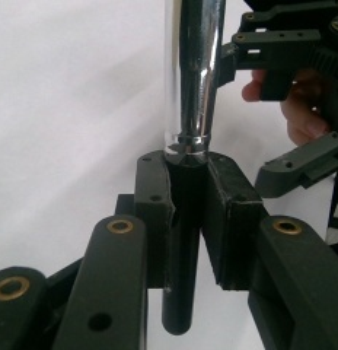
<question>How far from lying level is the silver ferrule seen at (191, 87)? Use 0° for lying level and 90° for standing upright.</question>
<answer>45 degrees</answer>
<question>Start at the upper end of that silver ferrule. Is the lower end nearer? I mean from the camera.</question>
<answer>No</answer>
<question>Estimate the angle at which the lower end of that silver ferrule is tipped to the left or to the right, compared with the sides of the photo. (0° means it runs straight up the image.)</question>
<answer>2 degrees to the left</answer>
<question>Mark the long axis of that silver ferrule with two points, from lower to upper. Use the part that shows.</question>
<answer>(188, 164) and (194, 0)</answer>
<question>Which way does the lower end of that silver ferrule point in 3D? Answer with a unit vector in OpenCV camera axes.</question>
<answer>[-0.01, 0.88, 0.48]</answer>
